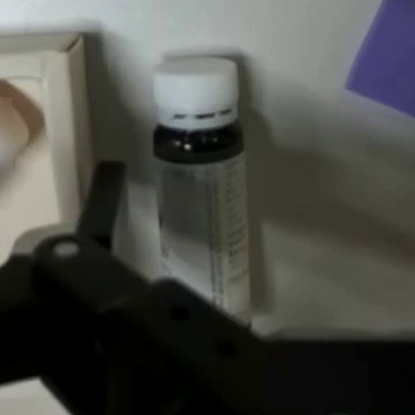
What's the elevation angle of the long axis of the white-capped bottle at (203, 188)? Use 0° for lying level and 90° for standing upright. 1 degree
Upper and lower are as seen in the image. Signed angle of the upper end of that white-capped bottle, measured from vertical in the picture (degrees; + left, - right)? 5
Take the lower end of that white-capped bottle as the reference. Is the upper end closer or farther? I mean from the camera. closer
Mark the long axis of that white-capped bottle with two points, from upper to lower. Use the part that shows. (192, 57) and (214, 325)
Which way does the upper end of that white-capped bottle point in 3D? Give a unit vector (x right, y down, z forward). (-0.07, -0.91, -0.41)
